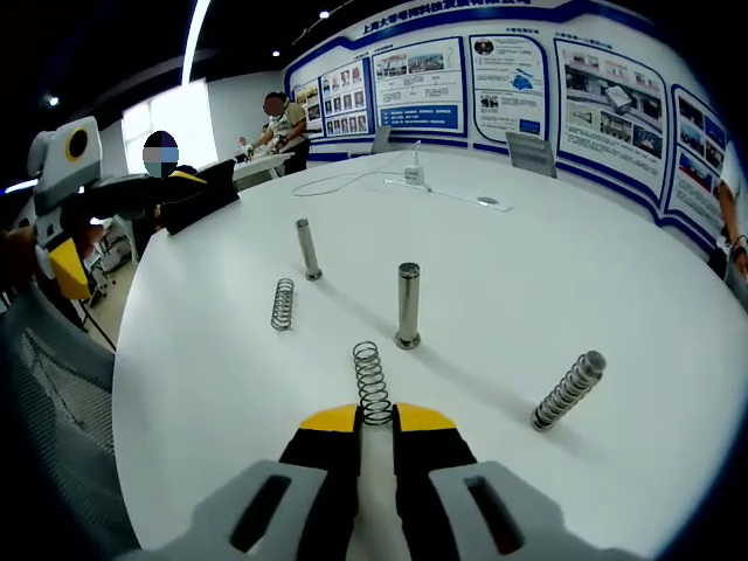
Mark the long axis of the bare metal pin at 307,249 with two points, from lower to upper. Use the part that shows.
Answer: 315,280 and 300,218
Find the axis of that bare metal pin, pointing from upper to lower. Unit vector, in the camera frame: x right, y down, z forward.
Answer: [0.08, 0.80, 0.59]
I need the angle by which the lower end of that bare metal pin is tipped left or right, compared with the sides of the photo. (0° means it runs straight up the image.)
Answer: right by 14°
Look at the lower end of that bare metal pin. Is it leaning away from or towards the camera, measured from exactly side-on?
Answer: away from the camera
